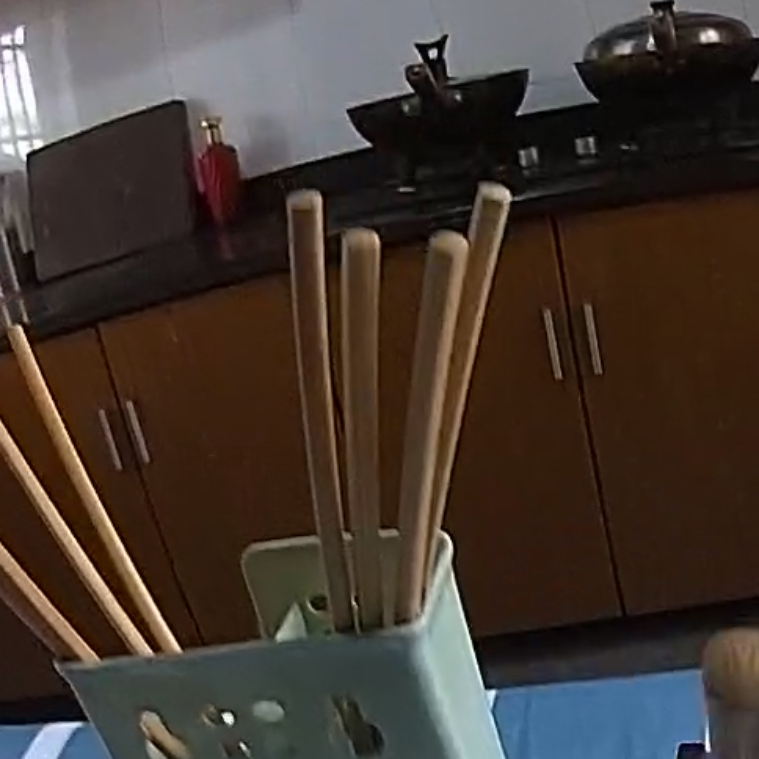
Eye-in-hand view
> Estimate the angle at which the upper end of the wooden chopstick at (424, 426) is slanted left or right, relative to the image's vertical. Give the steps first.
Ends: upper (450, 231); lower (408, 624)
Result: right by 6 degrees
